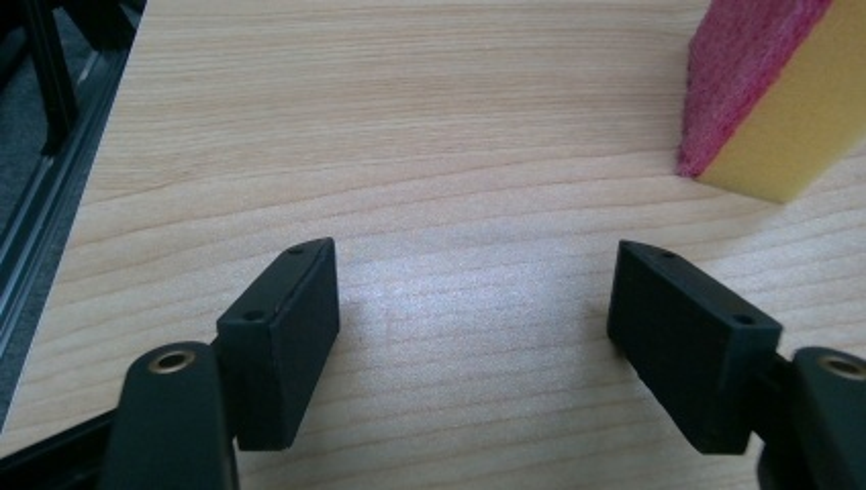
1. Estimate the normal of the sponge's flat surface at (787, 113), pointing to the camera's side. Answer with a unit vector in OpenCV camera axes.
(-0.36, 0.81, -0.47)
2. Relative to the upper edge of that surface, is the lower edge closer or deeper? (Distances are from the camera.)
Deeper
